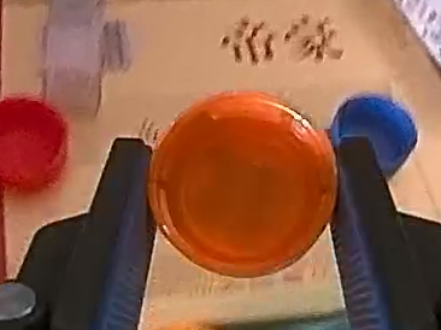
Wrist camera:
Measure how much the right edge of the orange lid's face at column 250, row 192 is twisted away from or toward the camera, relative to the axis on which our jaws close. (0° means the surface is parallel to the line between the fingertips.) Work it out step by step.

Normal (right, down, forward): [-0.06, 0.18, -0.98]
Line between the fingertips: [1.00, 0.01, -0.02]
Result: Toward the camera by 2°.

